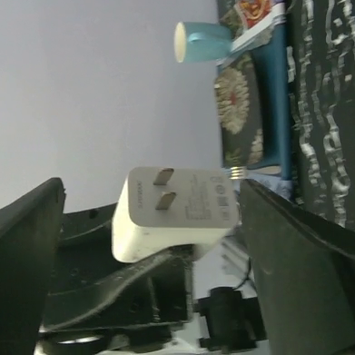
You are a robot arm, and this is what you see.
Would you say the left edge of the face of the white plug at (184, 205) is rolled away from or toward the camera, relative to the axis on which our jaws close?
toward the camera
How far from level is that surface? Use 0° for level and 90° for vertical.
88°
